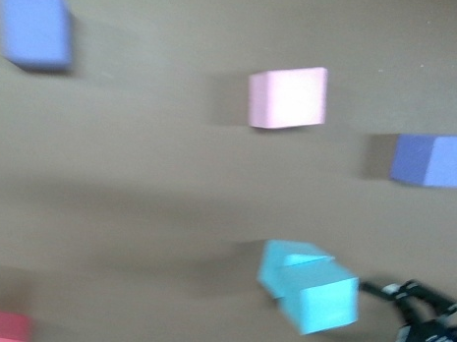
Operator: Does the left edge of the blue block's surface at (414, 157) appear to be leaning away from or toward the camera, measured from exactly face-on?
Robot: Away.
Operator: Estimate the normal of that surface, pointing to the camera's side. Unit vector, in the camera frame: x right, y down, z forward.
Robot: x=-0.95, y=0.00, z=-0.31
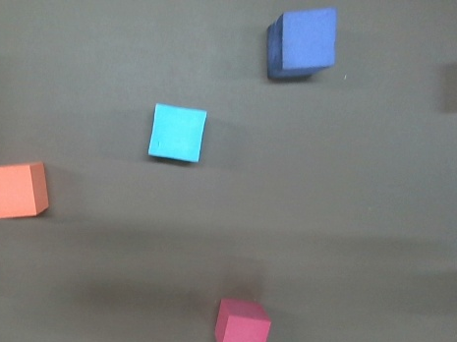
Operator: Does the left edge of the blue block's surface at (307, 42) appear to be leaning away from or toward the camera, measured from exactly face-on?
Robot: Toward.
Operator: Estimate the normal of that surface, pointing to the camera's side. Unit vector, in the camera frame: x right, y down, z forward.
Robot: x=0.14, y=0.10, z=-0.99
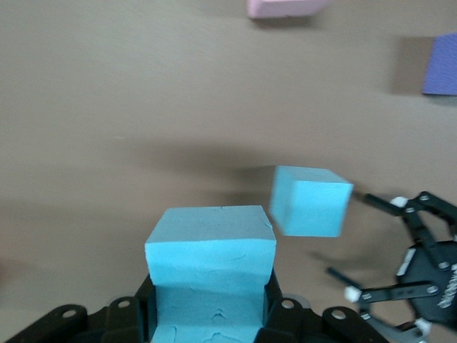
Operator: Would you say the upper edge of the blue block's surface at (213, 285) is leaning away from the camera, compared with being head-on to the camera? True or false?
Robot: False.
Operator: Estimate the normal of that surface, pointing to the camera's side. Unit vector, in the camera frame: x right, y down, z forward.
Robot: x=0.02, y=0.14, z=-0.99
